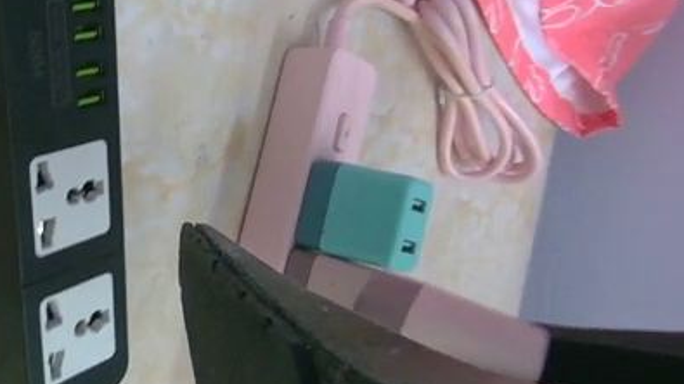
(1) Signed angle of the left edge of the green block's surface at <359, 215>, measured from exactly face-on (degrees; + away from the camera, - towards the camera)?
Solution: 25
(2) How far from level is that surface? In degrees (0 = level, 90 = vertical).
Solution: 90 degrees
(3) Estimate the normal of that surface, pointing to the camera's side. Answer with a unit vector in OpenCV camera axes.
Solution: (-0.44, -0.15, -0.89)
